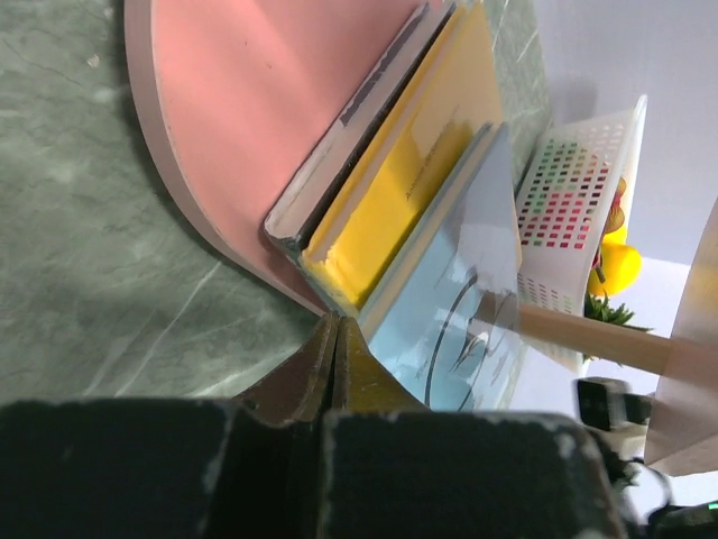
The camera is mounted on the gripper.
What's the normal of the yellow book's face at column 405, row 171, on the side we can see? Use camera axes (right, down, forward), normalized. (0.79, 0.20, -0.58)
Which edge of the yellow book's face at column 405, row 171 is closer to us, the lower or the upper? upper
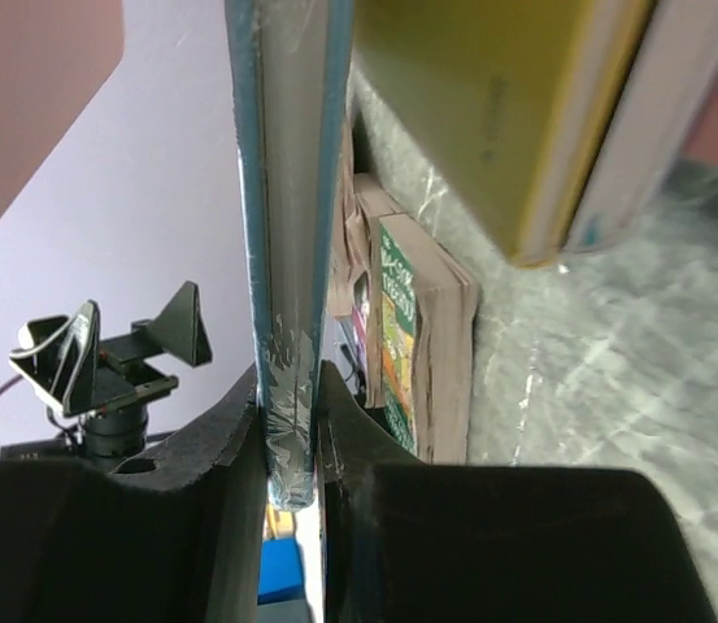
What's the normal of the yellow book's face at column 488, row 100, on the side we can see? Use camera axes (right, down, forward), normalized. (-0.96, 0.20, -0.20)
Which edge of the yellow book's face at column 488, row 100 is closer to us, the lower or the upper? upper
